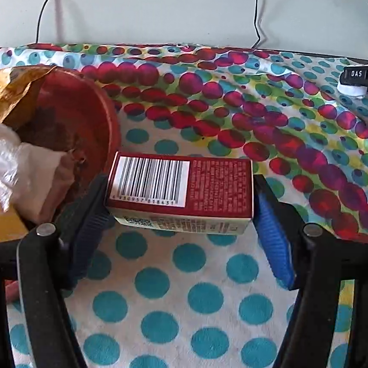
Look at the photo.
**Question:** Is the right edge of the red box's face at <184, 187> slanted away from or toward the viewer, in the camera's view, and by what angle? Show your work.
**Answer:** Normal (right, down, forward): [-0.05, -0.41, -0.91]
Result: Toward by 3°

